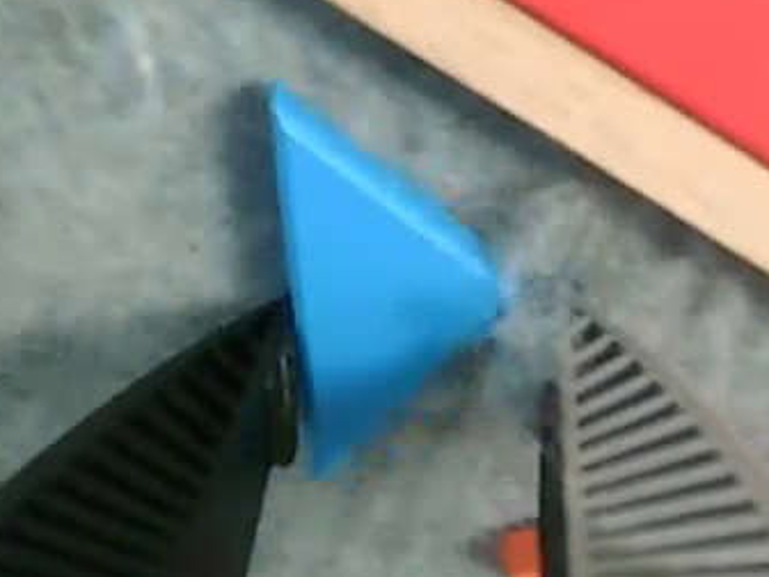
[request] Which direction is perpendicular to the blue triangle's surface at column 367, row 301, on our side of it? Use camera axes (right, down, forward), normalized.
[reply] [0.08, 0.59, -0.80]
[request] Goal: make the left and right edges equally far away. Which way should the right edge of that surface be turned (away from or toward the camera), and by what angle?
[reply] Turn it 5° toward the camera
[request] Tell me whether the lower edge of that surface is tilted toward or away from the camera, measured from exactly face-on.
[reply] Away
